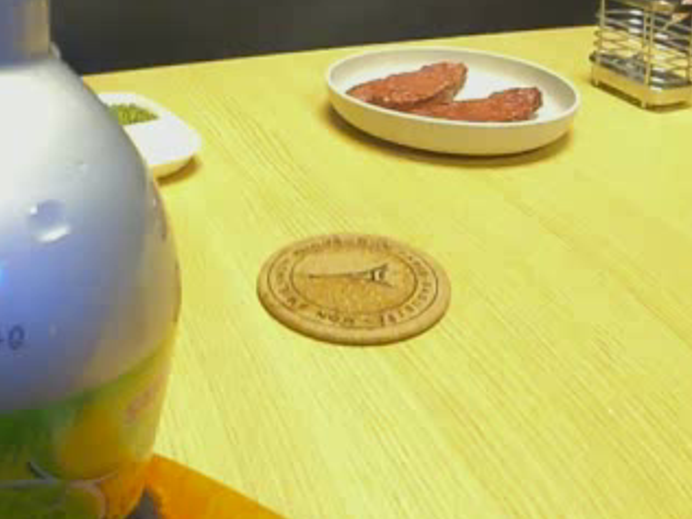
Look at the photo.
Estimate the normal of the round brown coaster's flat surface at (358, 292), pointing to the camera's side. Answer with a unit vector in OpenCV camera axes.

x=0.07, y=-0.84, z=-0.54

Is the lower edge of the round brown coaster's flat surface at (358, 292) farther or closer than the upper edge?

Closer.

